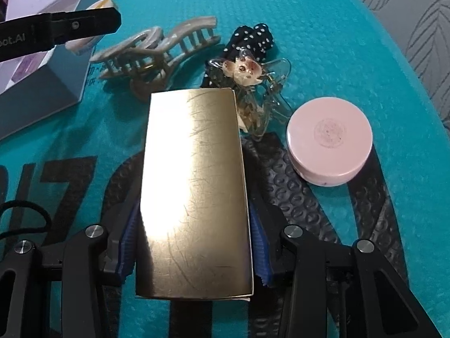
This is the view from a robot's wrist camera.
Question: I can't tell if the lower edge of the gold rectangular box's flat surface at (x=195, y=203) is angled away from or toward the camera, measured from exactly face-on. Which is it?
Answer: Toward

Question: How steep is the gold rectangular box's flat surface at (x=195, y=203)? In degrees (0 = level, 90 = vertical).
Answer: 12°

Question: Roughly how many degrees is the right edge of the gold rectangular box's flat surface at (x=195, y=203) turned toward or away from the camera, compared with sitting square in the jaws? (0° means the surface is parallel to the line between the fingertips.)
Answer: 7° toward

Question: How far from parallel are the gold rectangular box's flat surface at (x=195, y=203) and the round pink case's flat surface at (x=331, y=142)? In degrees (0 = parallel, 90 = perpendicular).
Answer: 14°

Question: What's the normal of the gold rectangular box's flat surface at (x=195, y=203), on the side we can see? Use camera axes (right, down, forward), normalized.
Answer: [-0.02, -0.40, -0.92]

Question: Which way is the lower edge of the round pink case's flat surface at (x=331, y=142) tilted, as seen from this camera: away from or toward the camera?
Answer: Toward

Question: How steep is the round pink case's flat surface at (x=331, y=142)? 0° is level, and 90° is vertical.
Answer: 2°

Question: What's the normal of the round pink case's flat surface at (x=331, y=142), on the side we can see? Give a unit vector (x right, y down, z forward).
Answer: [-0.26, -0.37, -0.89]

